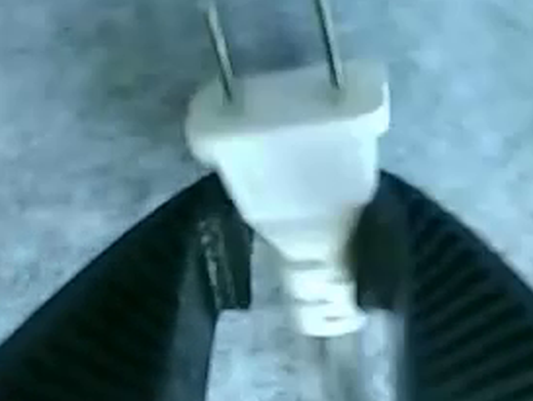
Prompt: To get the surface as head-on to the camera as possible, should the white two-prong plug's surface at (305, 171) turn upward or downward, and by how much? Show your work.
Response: Normal (right, down, forward): x=-0.05, y=0.73, z=-0.69
Result: turn it up by 45°

